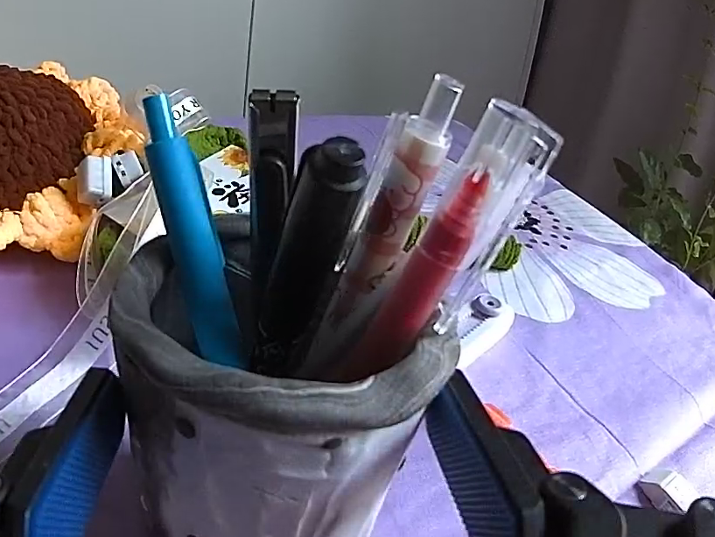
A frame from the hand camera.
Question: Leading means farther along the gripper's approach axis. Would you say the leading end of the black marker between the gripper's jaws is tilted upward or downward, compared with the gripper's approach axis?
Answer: Down

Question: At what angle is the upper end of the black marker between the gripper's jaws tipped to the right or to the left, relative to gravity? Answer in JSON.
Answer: {"direction": "right", "degrees": 9}

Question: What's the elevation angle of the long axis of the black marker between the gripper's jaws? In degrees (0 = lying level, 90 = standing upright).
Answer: 81 degrees

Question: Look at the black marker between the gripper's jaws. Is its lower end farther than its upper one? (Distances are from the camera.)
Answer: Yes

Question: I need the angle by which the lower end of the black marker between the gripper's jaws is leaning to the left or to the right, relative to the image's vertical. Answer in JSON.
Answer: {"direction": "left", "degrees": 19}

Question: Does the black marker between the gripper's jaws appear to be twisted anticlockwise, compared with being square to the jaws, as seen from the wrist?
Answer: No

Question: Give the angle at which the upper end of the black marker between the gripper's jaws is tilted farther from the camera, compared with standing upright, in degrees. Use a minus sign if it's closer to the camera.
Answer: -2

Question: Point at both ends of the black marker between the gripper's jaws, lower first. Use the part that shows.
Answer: 265,374 and 347,137

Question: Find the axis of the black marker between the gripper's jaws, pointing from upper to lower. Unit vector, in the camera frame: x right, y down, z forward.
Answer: [-0.32, 0.77, 0.55]

